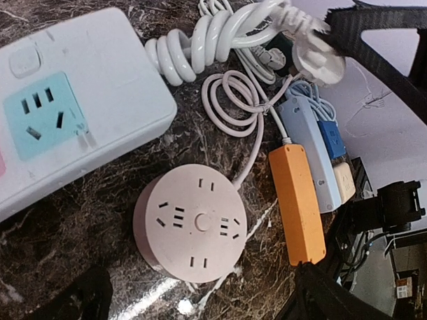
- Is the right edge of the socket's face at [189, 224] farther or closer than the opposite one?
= Farther.
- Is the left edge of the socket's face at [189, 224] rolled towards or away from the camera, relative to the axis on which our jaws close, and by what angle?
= Towards by 34 degrees.
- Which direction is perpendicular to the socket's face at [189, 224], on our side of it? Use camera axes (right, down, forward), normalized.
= x=0.59, y=-0.30, z=-0.75
